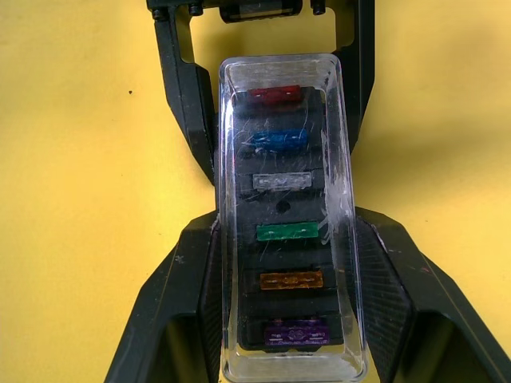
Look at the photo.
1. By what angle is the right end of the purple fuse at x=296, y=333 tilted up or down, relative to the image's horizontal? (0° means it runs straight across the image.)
1 degree down.
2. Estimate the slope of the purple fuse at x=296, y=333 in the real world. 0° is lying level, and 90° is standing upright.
3 degrees.
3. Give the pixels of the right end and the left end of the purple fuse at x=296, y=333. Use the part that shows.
x=328, y=333 and x=264, y=332
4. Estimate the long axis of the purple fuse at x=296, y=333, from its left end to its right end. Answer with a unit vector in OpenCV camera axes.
[1.00, 0.00, -0.07]
